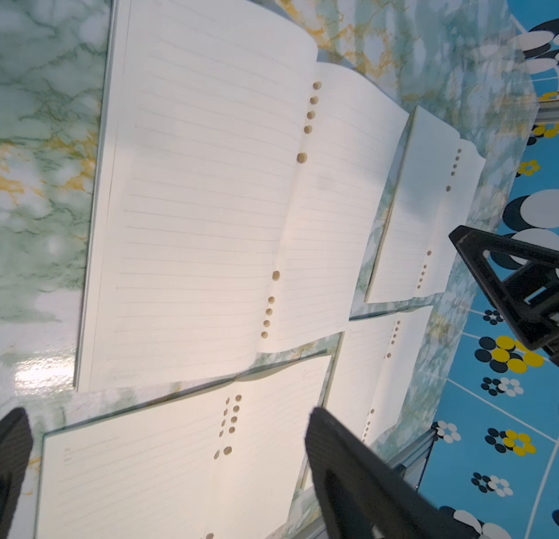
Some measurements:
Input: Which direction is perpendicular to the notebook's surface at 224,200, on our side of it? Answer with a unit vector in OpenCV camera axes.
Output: (0.78, 0.25, -0.57)
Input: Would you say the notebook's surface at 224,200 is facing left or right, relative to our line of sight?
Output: Right.
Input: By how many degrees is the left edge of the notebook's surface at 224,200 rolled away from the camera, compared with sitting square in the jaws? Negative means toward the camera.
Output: -31
